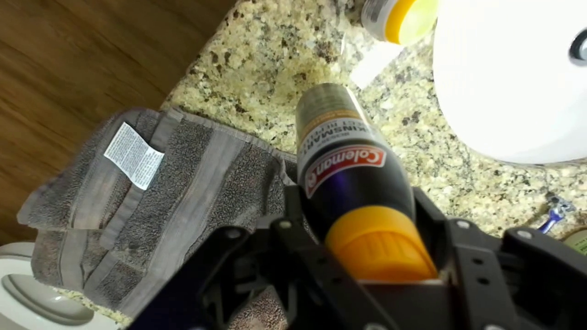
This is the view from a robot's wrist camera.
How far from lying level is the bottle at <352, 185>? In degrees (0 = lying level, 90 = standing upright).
81 deg.

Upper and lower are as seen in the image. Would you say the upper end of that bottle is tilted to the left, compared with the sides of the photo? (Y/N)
Y

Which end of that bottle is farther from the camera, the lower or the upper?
The upper end.

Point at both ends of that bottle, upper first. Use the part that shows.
<315, 86> and <393, 292>

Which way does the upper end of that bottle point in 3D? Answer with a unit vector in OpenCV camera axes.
(-0.10, -0.58, 0.81)

